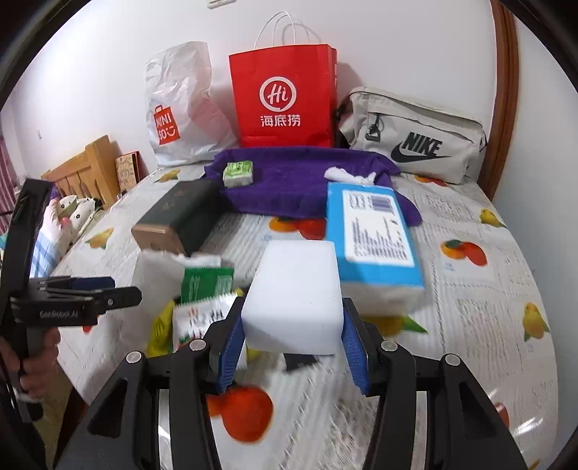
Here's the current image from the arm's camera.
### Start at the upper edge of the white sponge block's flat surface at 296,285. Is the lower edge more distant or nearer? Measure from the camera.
Nearer.

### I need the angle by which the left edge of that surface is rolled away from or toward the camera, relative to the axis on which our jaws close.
0 degrees.

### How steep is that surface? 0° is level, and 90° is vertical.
13 degrees.

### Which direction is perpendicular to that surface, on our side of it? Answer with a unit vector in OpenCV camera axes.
x=0.00, y=-0.88, z=-0.47

